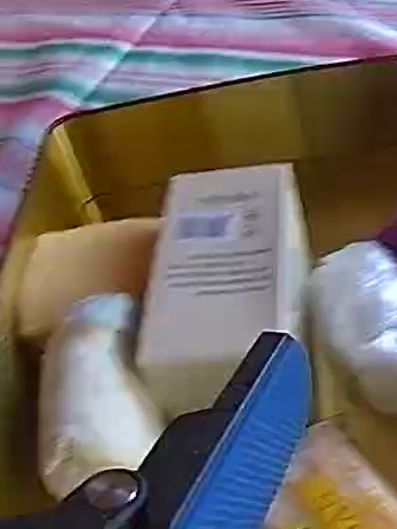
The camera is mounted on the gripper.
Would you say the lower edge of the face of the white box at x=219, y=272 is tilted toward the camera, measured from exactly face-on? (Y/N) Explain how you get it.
Normal (right, down, forward): (-0.26, -0.69, -0.67)
Result: Y

